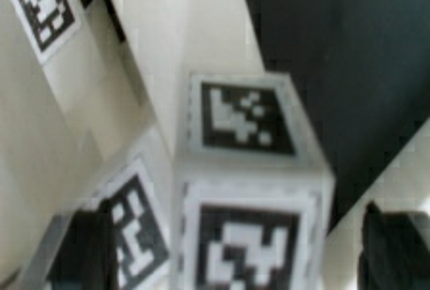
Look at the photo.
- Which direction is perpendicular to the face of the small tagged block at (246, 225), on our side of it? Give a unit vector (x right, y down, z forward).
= [0.06, 0.47, -0.88]
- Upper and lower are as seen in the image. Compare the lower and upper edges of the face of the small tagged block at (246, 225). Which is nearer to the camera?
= upper
